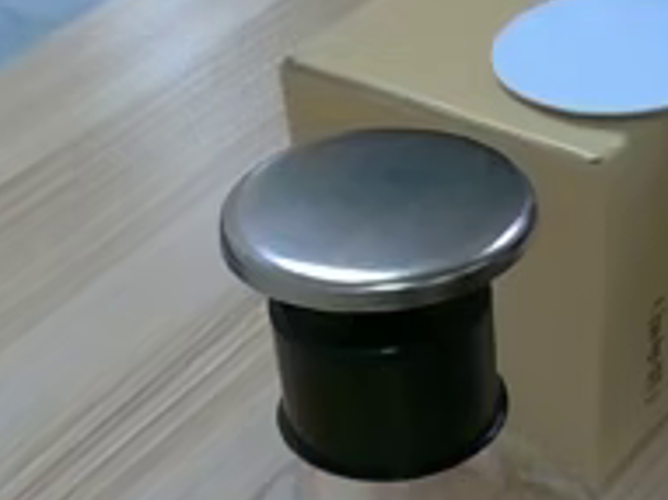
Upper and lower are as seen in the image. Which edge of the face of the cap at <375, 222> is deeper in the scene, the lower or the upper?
the upper edge
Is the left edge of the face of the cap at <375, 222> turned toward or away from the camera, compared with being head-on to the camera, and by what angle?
7 deg away from the camera
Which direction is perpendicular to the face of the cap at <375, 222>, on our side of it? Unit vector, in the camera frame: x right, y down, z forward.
[-0.08, -0.83, -0.55]
